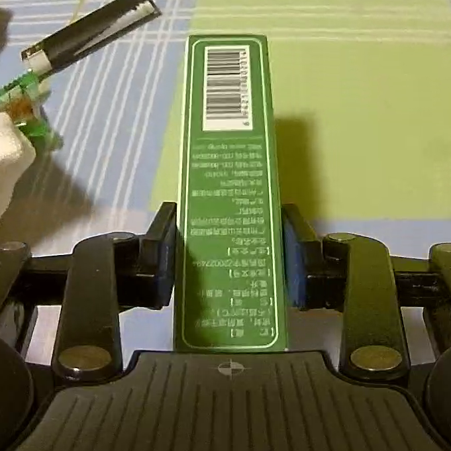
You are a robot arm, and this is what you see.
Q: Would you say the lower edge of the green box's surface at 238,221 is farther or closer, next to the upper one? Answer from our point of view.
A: closer
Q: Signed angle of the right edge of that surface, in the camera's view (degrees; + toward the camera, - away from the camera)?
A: 2
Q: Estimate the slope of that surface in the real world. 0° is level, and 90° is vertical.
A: 5°
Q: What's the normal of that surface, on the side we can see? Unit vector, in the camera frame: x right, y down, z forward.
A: (-0.06, -0.37, -0.93)
